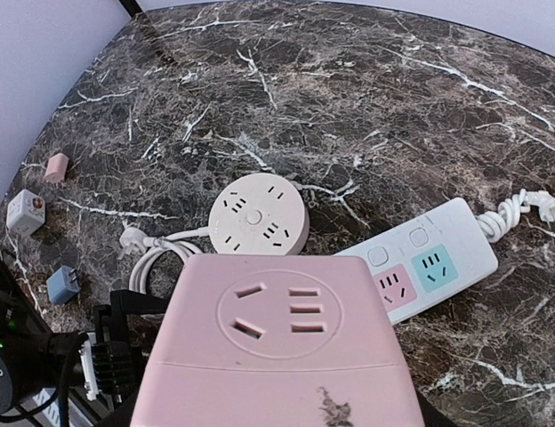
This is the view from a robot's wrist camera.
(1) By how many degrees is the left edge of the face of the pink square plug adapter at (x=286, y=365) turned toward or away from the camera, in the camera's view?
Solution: 3° toward
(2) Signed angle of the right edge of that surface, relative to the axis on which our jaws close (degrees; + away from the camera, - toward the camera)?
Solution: 2
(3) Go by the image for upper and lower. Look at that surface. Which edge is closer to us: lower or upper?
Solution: lower
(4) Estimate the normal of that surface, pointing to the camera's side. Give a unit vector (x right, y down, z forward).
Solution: [0.03, -0.89, -0.45]
